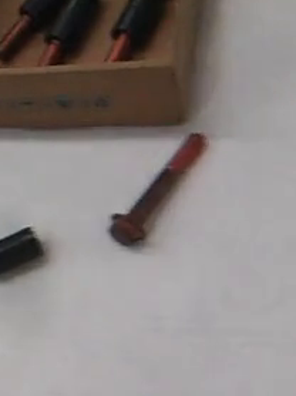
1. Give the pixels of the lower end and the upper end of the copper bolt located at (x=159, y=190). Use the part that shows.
(x=118, y=242) and (x=202, y=134)
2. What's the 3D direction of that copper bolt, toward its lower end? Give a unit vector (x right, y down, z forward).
[-0.51, 0.69, -0.52]
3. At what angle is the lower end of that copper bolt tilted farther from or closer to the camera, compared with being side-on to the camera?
32° closer
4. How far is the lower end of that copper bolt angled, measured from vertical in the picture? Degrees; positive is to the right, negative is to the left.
-38
